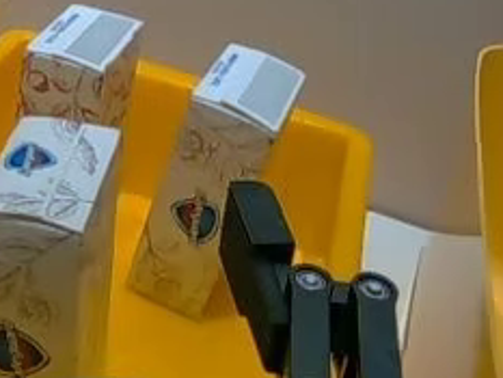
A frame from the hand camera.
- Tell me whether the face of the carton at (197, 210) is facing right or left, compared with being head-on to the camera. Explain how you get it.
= Normal (right, down, forward): x=-0.27, y=0.45, z=-0.85
Result: left
